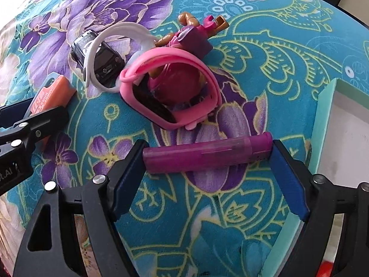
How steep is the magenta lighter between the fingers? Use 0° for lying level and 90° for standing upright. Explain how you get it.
Ends: left [143, 162]; right [273, 143]
Axis, right to left (right, down, forward): (-0.99, 0.13, 0.07)
Up: (-0.07, -0.22, -0.97)
Result: 2 deg.
